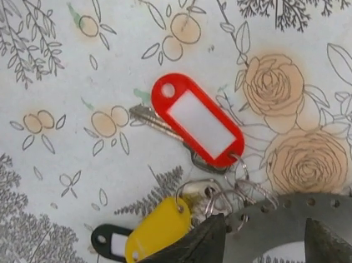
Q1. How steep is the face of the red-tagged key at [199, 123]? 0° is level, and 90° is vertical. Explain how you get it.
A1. Normal (right, down, forward): [-0.31, 0.23, -0.92]
Up: [-0.33, 0.32, -0.89]
Result: 6°.

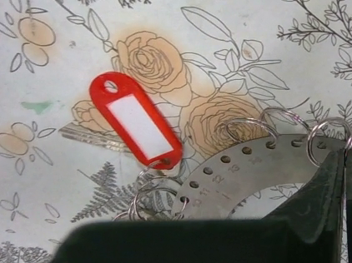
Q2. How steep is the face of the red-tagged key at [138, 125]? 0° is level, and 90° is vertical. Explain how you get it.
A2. Normal (right, down, forward): [-0.32, 0.52, -0.79]
Up: [-0.37, 0.52, -0.77]
Result: 3°.

